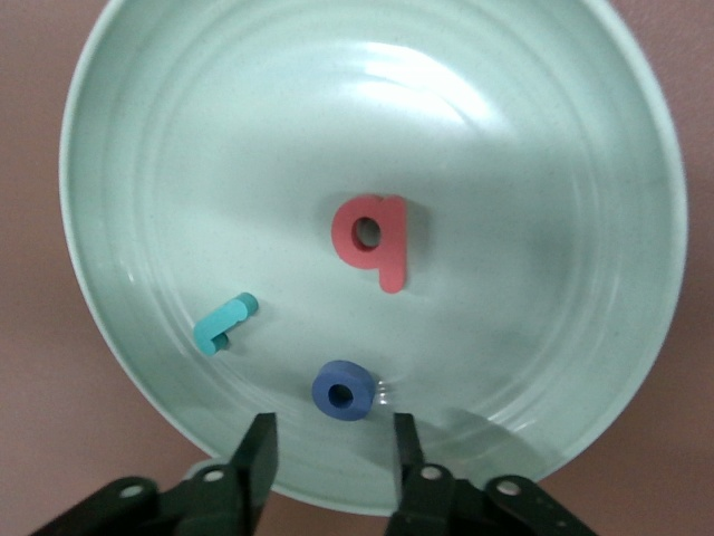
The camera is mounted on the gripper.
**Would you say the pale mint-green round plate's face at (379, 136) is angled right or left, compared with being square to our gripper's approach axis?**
Left

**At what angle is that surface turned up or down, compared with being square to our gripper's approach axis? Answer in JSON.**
{"direction": "down", "degrees": 14}

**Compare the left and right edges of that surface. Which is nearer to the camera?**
Right

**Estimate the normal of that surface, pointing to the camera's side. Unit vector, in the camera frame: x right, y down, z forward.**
(-0.26, 0.31, -0.92)

